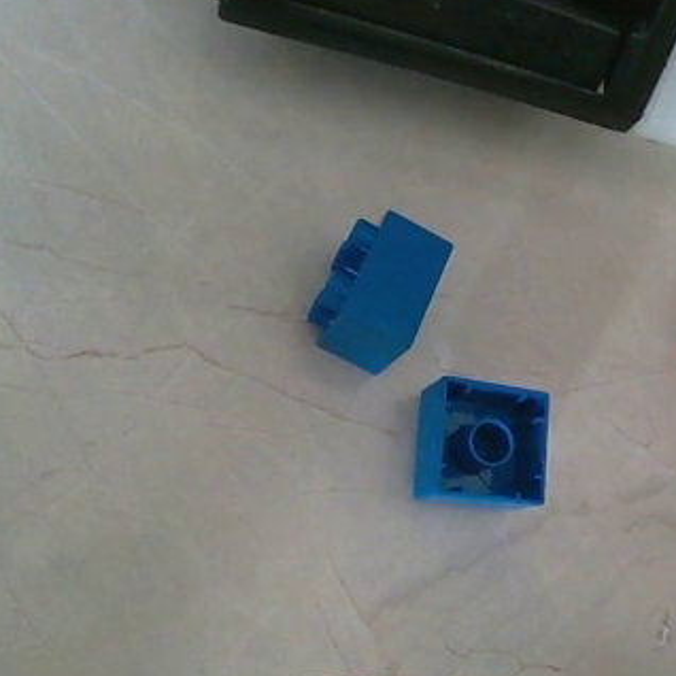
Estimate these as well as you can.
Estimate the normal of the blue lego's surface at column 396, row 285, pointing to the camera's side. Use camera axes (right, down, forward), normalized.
(0.19, -0.27, -0.94)
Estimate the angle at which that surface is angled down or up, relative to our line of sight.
up by 19°
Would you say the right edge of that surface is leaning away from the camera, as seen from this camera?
yes
